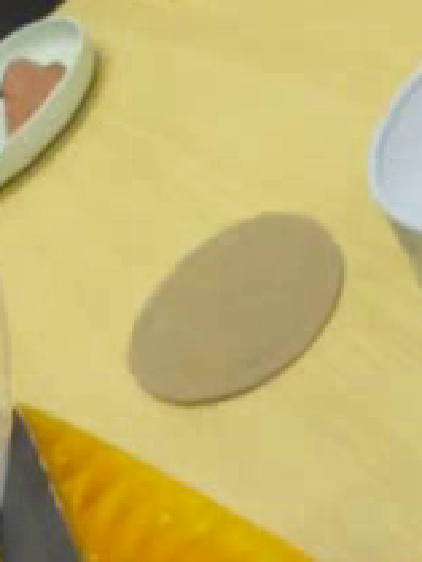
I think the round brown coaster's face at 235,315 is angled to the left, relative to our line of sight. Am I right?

yep

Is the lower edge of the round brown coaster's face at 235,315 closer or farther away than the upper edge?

closer

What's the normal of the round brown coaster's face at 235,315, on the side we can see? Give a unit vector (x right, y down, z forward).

(-0.52, -0.63, -0.57)

